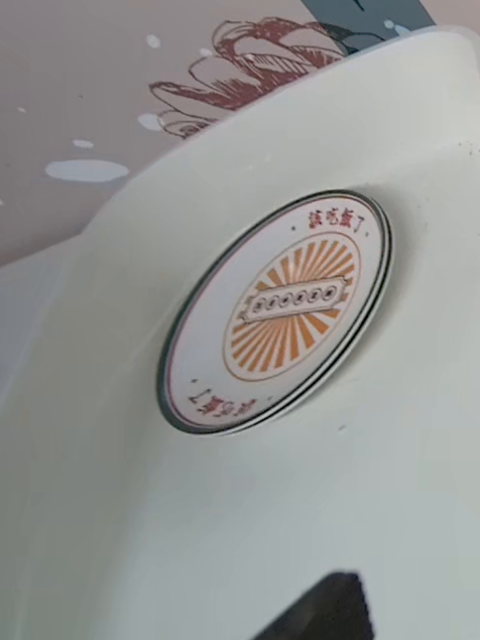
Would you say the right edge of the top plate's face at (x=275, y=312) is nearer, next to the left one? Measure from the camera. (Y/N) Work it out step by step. Normal (right, down, forward): x=-0.70, y=-0.49, z=-0.52
Result: Y
